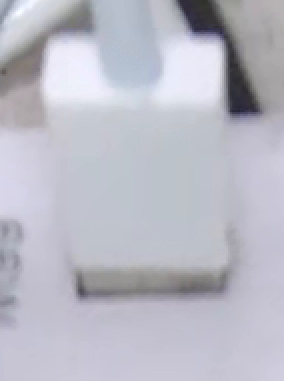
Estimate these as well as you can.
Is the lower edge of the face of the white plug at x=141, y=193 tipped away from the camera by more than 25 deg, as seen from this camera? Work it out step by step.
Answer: Normal (right, down, forward): x=-0.13, y=0.58, z=-0.81
Result: Yes.
